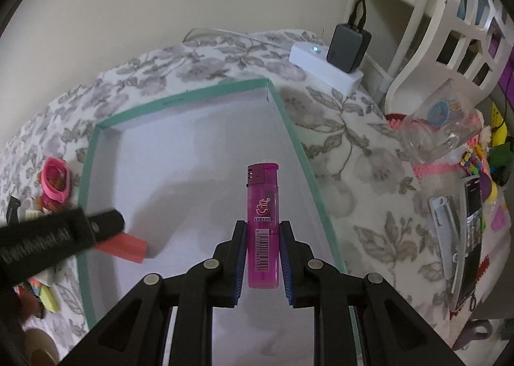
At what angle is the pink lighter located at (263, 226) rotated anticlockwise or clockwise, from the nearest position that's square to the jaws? 0°
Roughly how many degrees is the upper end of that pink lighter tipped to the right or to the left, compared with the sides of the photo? 0°
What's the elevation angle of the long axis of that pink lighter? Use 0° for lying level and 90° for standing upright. 5°
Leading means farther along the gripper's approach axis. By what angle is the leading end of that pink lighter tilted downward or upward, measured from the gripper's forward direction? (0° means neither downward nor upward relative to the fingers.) up by 53°
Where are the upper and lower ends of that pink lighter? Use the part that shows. (263, 162) and (263, 289)
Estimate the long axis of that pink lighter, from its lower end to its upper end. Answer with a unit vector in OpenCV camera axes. [0.01, -0.94, 0.33]
